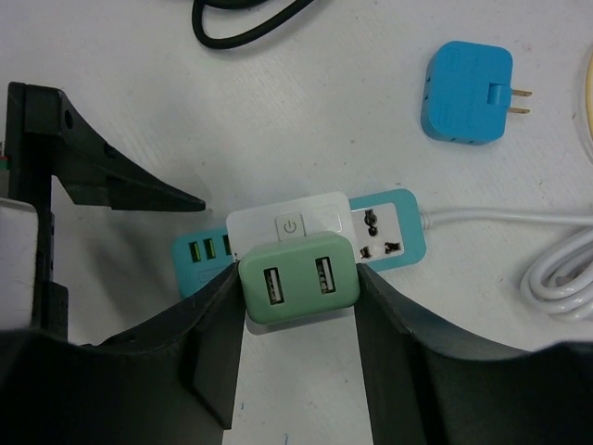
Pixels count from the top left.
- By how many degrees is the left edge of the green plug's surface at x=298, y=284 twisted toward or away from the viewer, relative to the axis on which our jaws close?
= toward the viewer by 2°
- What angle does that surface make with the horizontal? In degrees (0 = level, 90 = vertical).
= 1°
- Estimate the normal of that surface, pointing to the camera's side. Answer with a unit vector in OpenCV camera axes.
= (0.01, -0.02, -1.00)
